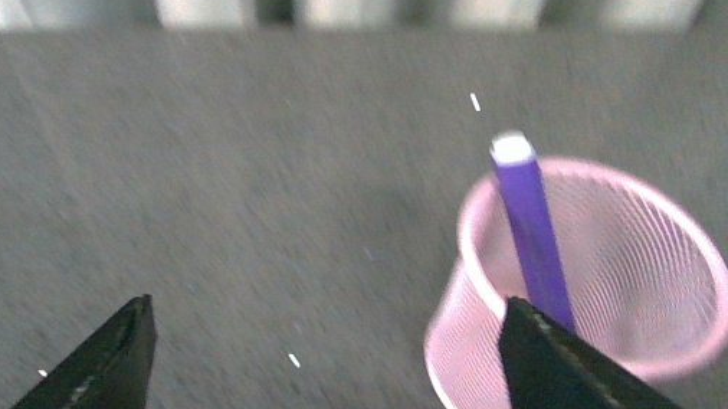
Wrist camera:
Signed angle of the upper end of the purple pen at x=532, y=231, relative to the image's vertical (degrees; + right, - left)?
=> -14
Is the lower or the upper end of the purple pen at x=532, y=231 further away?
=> lower
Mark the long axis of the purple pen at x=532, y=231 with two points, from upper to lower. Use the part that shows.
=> x=507, y=132 and x=558, y=334
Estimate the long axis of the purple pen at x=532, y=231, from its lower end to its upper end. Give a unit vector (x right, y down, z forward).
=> x=-0.32, y=-0.85, z=-0.43
